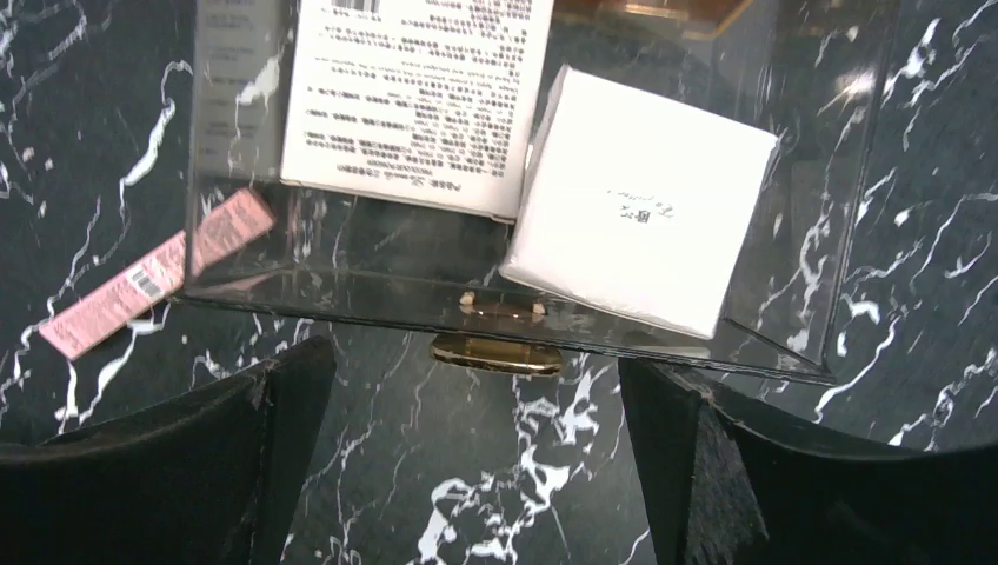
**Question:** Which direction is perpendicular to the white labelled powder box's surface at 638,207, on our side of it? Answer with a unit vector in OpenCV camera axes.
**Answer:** [-0.14, 0.09, -0.99]

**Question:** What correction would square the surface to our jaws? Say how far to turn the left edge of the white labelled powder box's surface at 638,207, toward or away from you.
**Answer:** Turn it toward me by 9 deg

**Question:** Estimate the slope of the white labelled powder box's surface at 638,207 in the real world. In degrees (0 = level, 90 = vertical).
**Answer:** 6 deg

